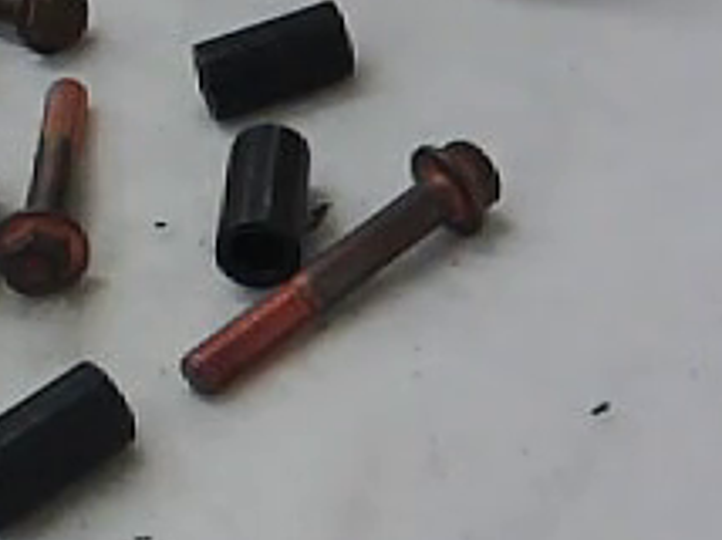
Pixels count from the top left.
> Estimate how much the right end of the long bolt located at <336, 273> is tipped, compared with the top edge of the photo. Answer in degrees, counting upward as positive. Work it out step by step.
Ends: right <487, 156>; left <191, 386>
Result: 38
